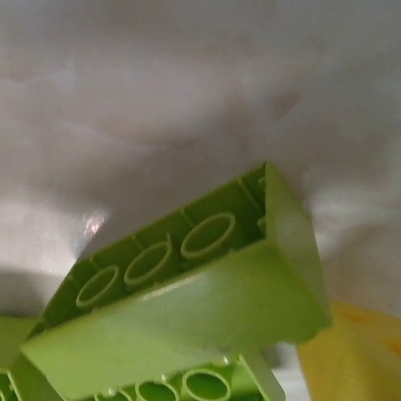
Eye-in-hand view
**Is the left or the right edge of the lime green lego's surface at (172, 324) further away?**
Left.

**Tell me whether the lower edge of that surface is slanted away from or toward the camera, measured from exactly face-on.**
Away.

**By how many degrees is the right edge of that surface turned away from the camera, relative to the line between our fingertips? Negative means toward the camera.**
-16

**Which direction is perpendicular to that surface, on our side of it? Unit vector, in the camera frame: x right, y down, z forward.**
[-0.14, 0.48, -0.87]

